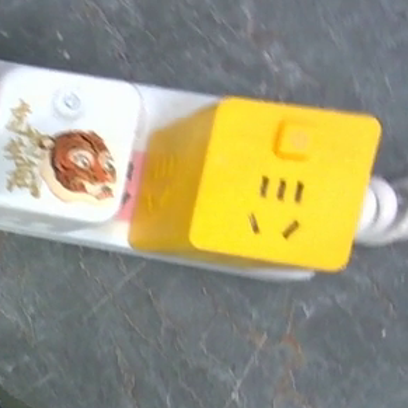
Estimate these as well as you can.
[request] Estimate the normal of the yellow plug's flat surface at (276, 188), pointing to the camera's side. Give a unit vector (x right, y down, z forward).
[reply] (0.45, -0.07, -0.89)
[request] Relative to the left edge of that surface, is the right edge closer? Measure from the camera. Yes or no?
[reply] No
